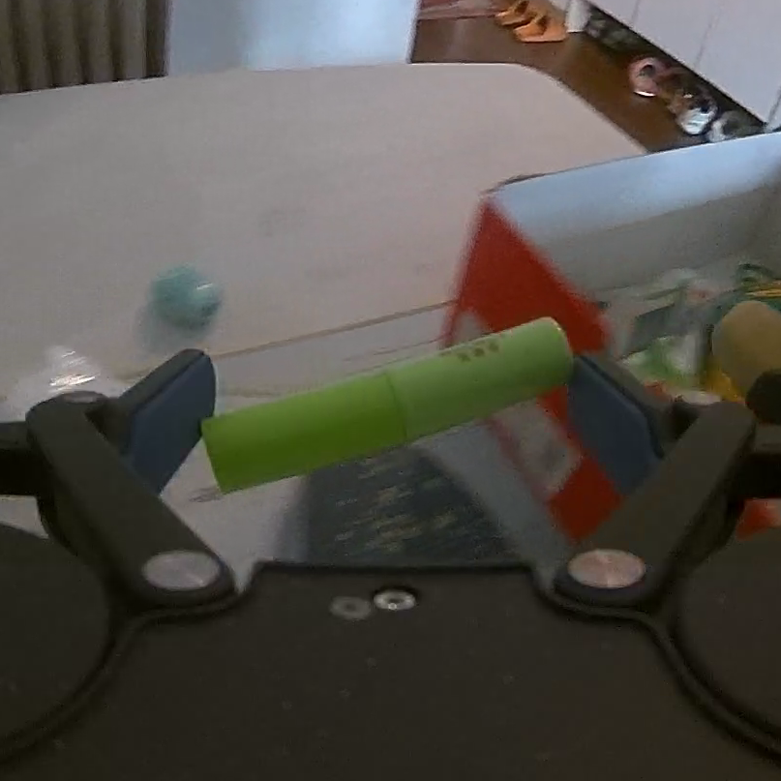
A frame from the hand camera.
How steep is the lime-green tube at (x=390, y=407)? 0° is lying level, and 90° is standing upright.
12°.
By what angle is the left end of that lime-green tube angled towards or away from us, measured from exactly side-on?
Towards us by 9°.
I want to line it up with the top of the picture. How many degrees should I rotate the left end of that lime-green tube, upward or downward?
Turn it upward by 17°.
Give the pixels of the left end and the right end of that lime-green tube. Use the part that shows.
(x=209, y=459) and (x=569, y=346)
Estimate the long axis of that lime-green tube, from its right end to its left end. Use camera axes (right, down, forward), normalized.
x=-0.94, y=0.30, z=-0.15
